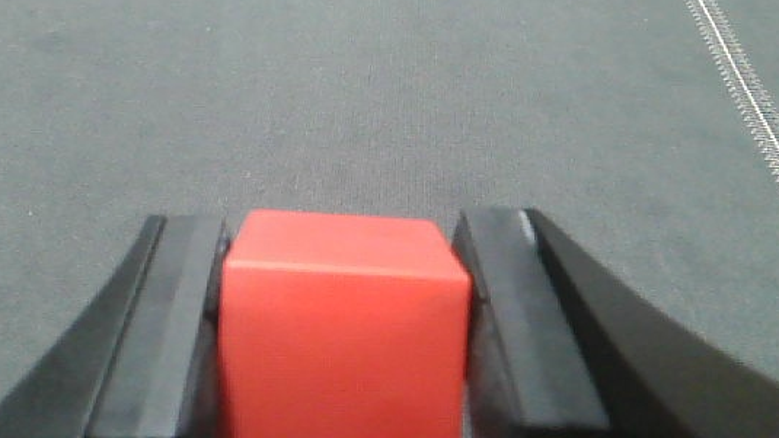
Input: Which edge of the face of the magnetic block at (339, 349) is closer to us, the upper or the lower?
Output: upper
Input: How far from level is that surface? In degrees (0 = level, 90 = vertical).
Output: 56°
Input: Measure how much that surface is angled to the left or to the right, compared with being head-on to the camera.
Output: right by 1°
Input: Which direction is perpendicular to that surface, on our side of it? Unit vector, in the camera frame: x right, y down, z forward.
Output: [0.08, 0.25, -0.96]
